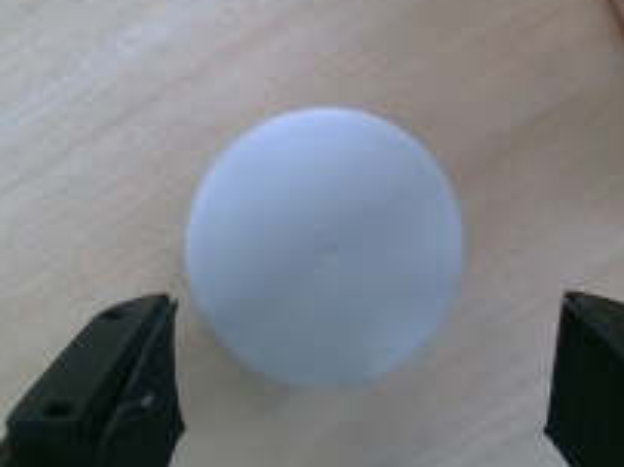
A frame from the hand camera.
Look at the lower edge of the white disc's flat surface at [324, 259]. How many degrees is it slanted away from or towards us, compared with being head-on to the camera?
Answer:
Away from us by 8 deg
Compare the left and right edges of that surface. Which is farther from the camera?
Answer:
The right edge
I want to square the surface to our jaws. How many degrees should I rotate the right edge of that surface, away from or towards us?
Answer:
Turn it towards us by 8 deg
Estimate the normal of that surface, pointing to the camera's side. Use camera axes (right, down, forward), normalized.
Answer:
(0.16, 0.09, -0.98)
